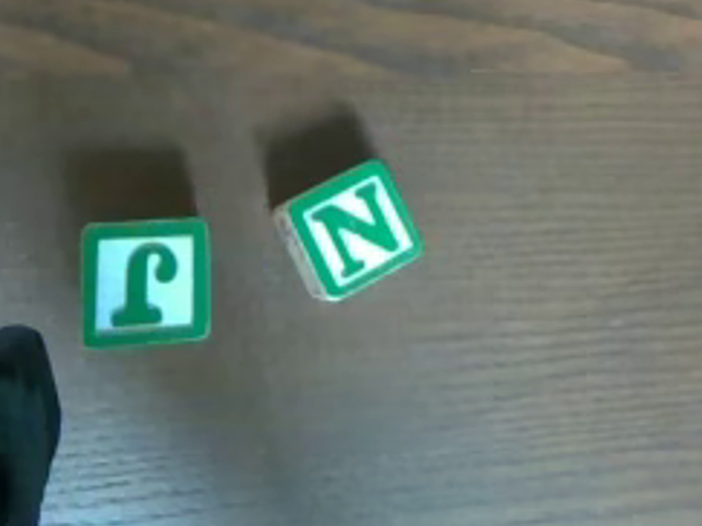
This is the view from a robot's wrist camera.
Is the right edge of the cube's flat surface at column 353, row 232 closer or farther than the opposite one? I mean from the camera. Farther
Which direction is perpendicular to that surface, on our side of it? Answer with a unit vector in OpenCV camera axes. (0.18, -0.01, -0.98)
